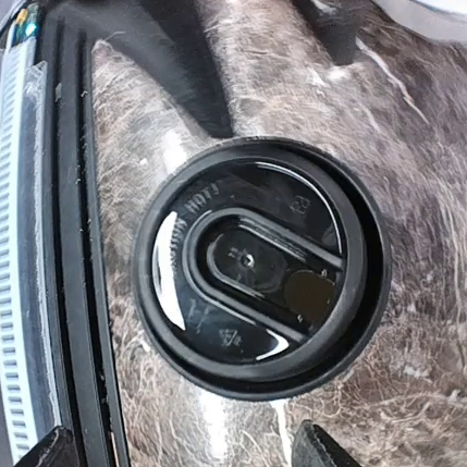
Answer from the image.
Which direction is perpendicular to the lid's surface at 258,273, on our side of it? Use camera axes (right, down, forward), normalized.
[-0.13, -0.23, -0.96]
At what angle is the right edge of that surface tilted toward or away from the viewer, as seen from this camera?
4° toward the viewer.
